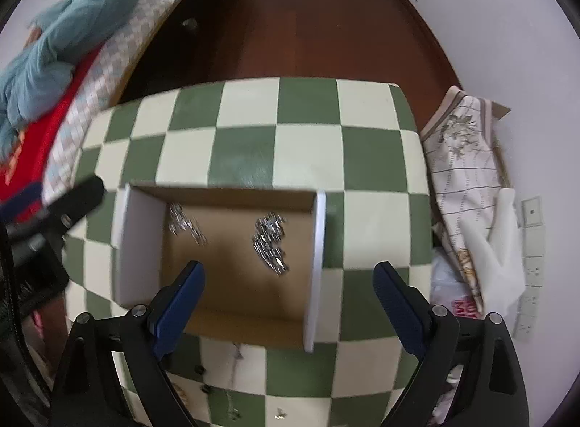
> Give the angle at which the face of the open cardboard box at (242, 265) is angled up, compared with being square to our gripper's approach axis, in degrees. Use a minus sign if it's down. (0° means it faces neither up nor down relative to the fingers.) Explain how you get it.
Normal (right, down, forward): x=-0.06, y=-0.13, z=-0.99
Fingers: x=-0.01, y=-0.31, z=0.95
Result: 26
